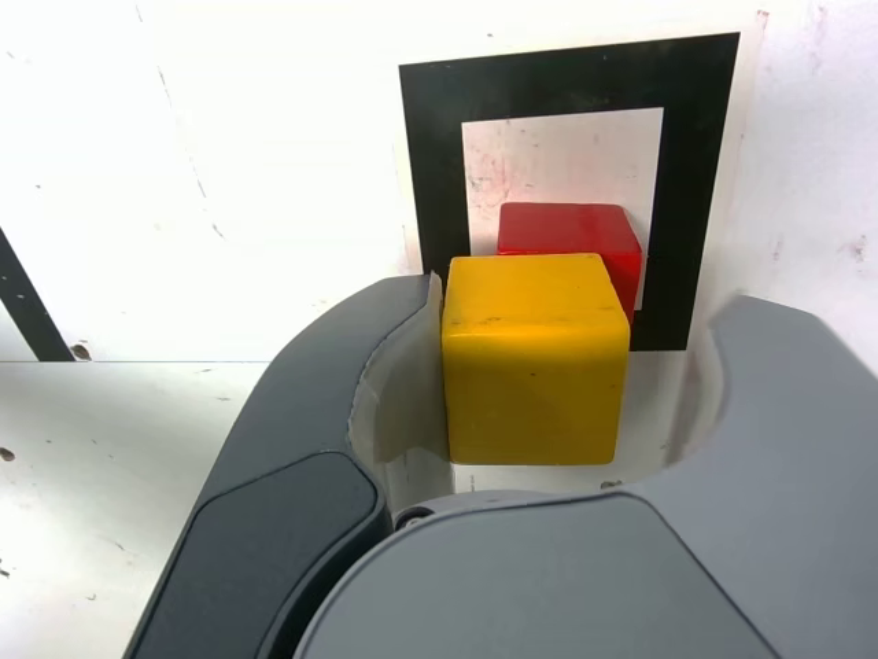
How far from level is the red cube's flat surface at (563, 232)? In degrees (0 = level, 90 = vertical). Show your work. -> Normal (right, down, forward): x=-0.04, y=-0.83, z=-0.55
Up: x=-0.12, y=0.53, z=-0.84
Result: 88 degrees.
